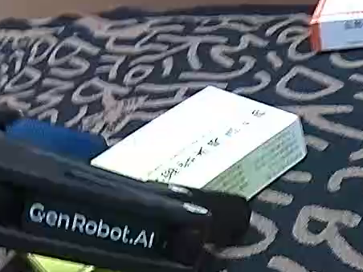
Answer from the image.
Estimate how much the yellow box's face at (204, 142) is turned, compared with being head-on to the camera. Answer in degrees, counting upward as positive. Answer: 58
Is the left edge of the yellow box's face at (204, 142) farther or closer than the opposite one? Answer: Farther.
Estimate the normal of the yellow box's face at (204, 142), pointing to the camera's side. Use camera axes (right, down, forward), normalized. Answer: x=-0.29, y=-0.82, z=-0.50
